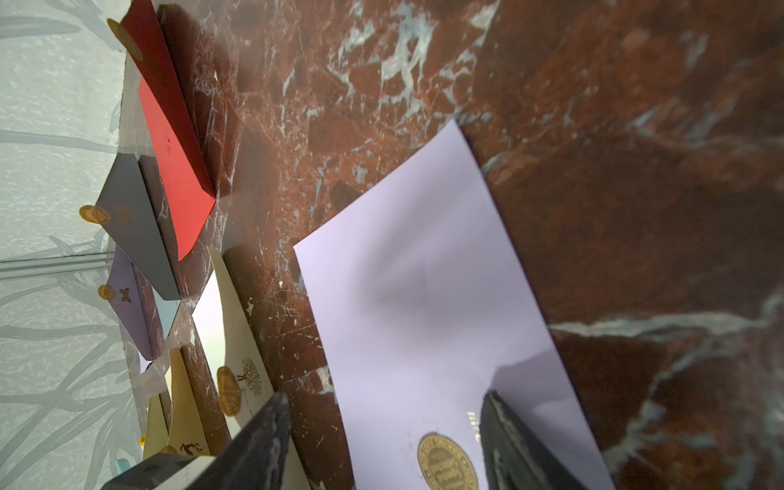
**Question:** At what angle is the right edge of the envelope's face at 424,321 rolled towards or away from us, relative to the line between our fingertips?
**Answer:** Towards by 38 deg

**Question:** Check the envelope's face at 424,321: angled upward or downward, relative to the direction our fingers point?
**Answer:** Up

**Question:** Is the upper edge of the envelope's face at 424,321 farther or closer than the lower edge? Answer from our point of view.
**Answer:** Closer

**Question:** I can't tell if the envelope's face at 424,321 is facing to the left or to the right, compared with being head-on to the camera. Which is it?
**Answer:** Left

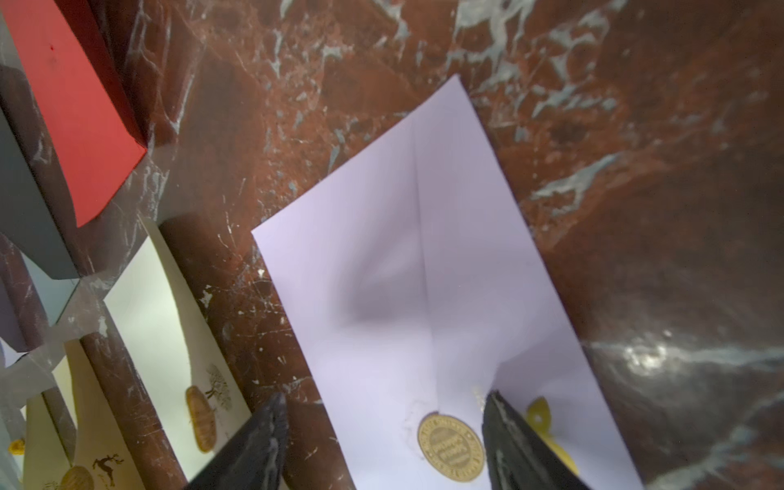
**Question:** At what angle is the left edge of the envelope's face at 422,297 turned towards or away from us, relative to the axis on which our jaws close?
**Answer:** Away by 24 deg

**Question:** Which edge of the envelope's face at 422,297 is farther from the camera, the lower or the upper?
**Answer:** Lower

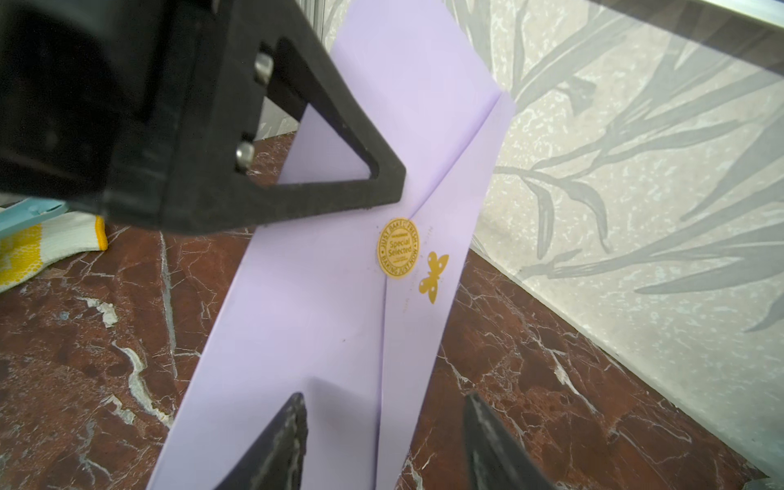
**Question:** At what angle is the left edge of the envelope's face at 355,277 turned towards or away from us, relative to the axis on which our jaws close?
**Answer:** Towards by 35 deg

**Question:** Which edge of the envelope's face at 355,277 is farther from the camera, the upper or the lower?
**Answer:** Lower

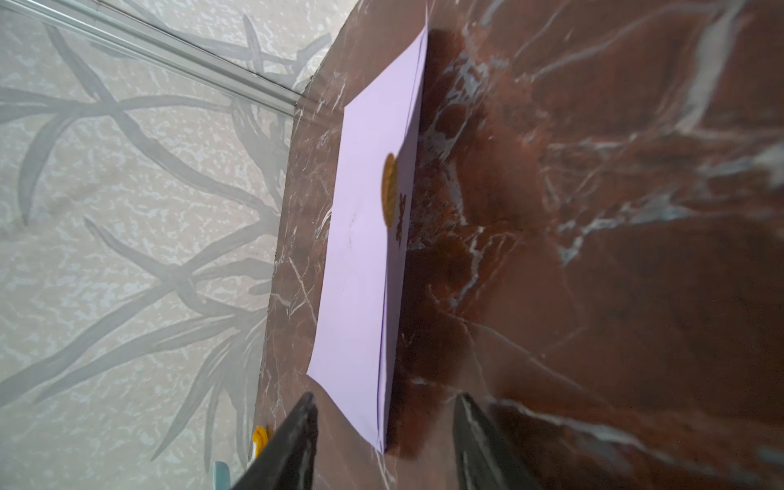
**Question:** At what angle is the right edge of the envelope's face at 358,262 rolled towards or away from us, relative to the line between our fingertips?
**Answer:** Towards by 56 deg

